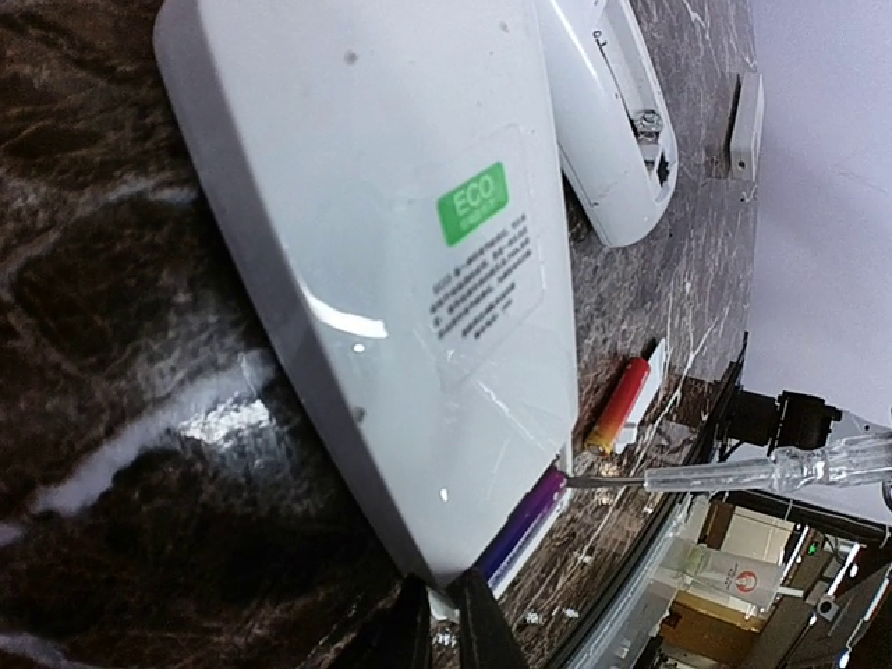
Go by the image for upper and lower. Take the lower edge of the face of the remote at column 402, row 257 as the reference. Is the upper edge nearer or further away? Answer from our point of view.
nearer
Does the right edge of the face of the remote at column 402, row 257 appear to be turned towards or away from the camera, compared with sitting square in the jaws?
away
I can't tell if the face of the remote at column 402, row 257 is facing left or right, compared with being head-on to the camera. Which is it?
right
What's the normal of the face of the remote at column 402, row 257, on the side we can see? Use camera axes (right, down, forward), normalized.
[0.71, 0.25, -0.66]
